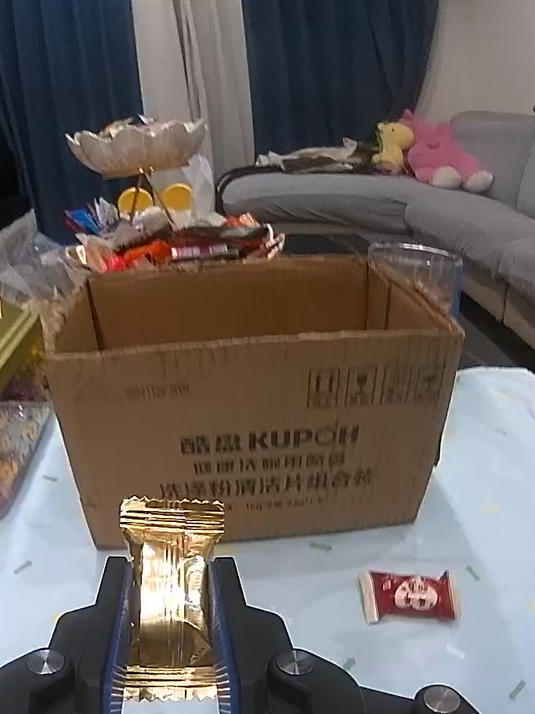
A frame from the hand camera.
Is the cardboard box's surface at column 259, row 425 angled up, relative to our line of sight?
Nope

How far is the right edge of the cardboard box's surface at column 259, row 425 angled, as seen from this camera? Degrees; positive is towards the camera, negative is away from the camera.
-9

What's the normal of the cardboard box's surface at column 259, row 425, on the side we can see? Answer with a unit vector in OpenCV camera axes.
[0.16, 0.46, -0.87]

